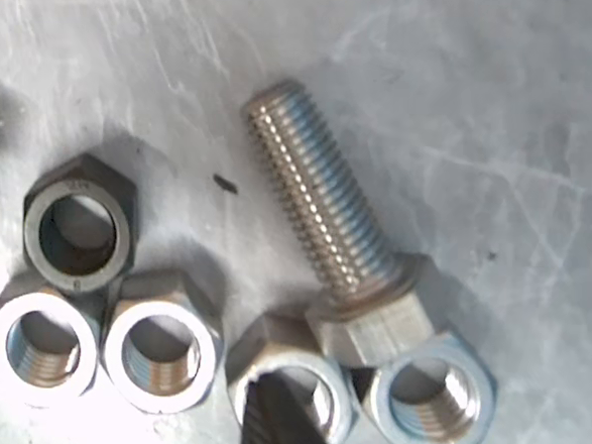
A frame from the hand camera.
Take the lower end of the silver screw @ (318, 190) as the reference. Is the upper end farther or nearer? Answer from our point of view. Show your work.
Ends: upper (270, 88); lower (370, 303)
Axis, lower to upper (right, down, forward): x=-0.40, y=-0.88, z=-0.26
Result: Nearer
